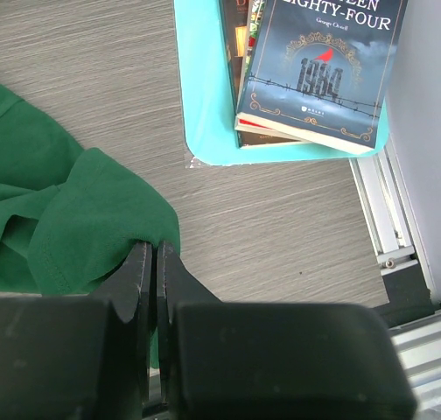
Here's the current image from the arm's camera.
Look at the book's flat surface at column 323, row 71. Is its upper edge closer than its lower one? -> No
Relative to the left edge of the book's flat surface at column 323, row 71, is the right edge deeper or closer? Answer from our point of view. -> Deeper
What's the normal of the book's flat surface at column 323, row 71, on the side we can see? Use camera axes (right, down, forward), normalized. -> [0.22, -0.09, -0.97]
